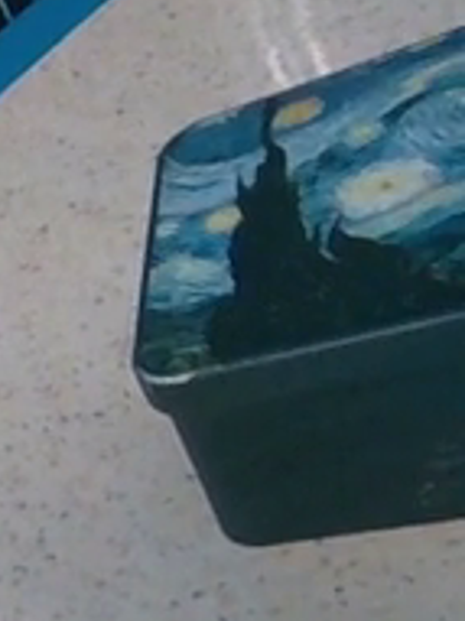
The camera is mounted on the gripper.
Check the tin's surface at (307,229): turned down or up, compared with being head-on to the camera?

up

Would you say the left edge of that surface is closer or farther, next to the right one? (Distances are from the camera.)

farther

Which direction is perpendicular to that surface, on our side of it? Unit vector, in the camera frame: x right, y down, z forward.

(-0.30, -0.74, -0.60)

